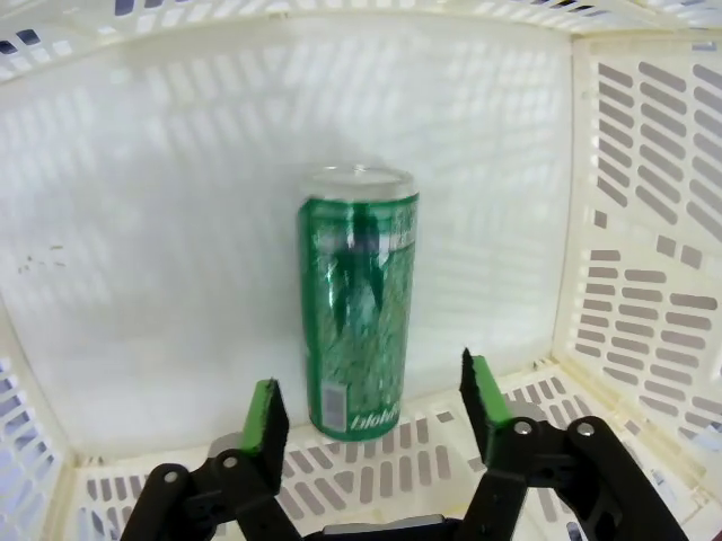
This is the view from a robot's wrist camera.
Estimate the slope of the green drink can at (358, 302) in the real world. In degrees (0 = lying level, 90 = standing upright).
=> 1 degree
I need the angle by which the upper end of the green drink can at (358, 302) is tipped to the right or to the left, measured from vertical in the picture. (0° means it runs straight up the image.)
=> right by 1 degree
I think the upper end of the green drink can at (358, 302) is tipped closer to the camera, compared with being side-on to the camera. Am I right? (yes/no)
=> yes
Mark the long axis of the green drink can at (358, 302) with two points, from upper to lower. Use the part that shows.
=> (360, 163) and (356, 441)
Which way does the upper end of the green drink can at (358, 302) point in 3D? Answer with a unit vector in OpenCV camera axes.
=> x=0.02, y=-0.93, z=-0.37
